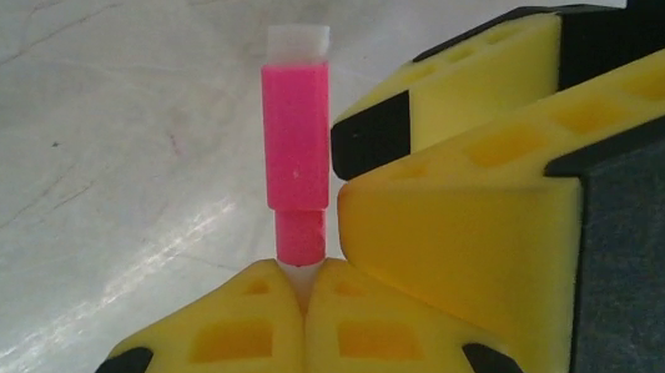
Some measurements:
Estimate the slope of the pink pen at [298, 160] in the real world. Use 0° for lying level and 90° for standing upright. 1°
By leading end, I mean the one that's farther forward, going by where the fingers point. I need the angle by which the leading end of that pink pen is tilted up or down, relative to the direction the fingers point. up by 75°
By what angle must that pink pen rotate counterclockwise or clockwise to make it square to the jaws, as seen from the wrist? turn it clockwise by 1°
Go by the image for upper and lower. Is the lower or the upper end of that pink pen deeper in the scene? the lower end
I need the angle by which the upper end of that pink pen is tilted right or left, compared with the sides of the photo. left by 1°
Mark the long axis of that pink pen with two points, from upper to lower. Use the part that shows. [294, 25] and [301, 302]
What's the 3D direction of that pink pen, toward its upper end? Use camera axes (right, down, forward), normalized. [-0.01, -0.94, -0.34]
